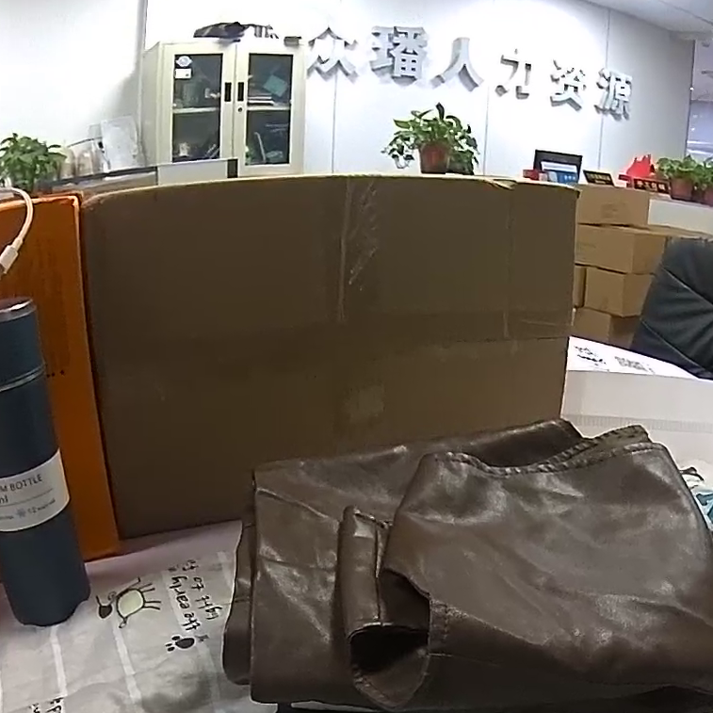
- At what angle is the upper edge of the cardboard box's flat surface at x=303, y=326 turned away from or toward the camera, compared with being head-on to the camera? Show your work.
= Normal (right, down, forward): (0.29, 0.23, -0.93)
Result: 11° toward
